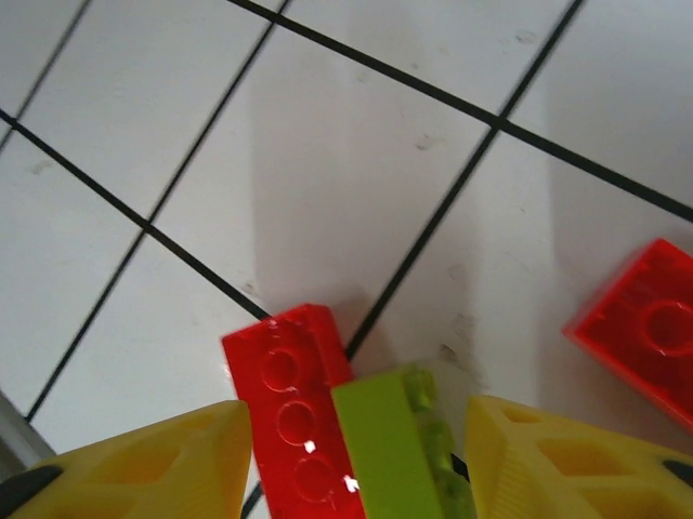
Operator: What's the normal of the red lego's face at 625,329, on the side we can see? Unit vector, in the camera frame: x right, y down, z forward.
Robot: (-0.25, -0.10, -0.96)
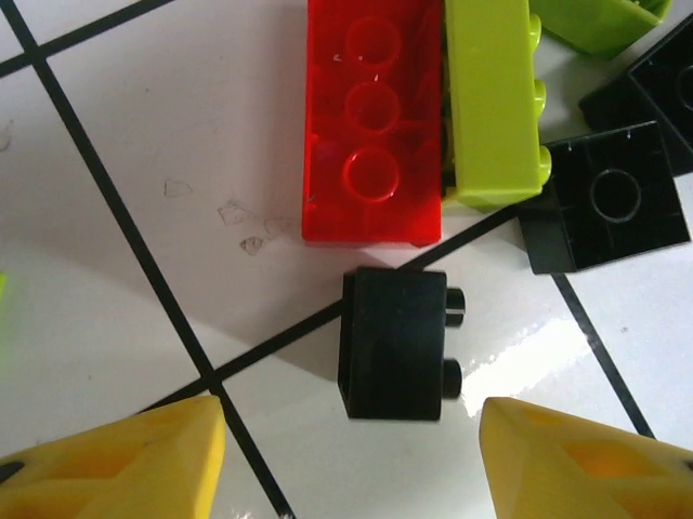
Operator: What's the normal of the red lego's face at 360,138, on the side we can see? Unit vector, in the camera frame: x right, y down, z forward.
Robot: (0.05, -0.04, -1.00)
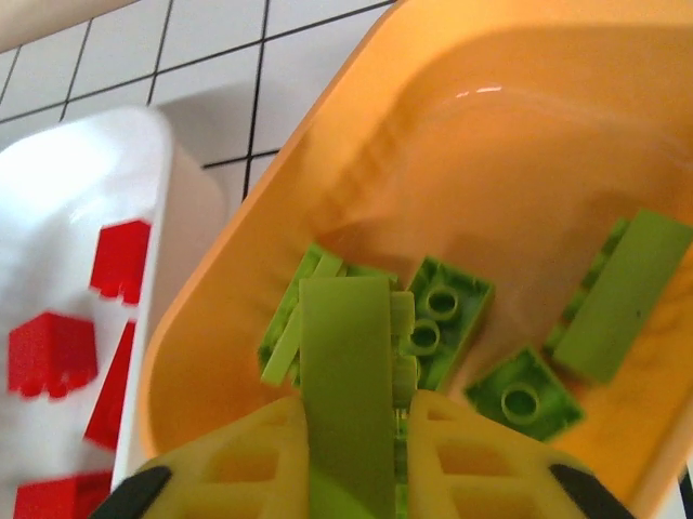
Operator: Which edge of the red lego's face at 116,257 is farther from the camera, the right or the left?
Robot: the left edge
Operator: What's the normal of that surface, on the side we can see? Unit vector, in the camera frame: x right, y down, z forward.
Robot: (-0.33, -0.32, -0.89)
